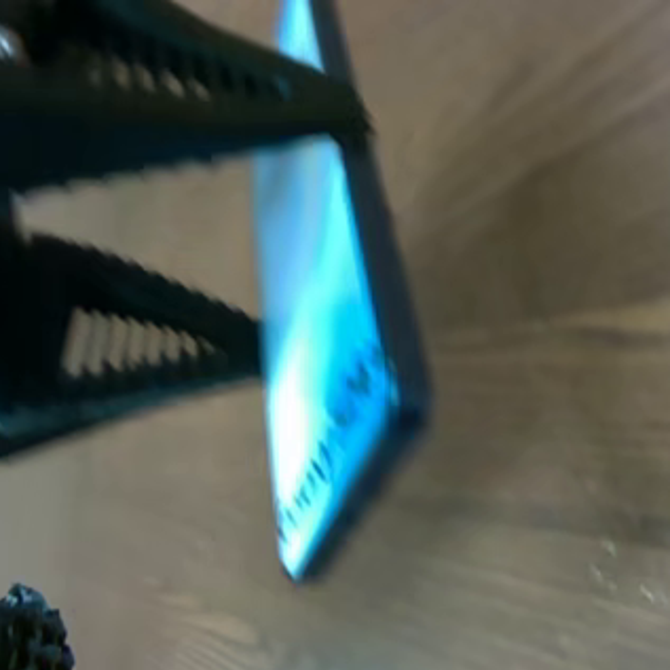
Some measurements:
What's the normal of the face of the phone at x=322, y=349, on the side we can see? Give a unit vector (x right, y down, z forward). [-0.95, -0.09, -0.29]
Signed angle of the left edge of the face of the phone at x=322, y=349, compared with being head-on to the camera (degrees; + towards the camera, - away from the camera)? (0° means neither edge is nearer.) -74
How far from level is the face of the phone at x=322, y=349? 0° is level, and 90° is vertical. 15 deg
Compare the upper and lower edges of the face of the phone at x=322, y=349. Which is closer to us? the lower edge
